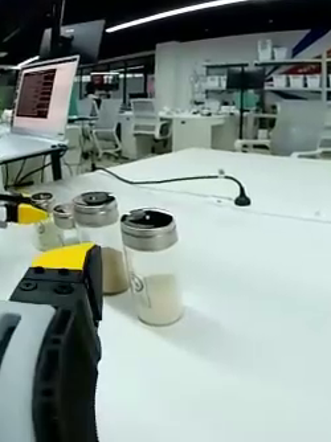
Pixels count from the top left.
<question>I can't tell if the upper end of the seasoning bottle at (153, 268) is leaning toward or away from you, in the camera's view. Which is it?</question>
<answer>toward me</answer>
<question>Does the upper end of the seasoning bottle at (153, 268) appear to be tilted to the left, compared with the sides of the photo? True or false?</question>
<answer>true</answer>
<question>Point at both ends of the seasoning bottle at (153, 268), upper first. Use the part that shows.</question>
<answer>(146, 210) and (163, 325)</answer>
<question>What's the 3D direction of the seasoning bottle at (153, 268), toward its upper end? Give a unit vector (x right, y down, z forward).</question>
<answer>x=-0.06, y=-0.92, z=-0.40</answer>
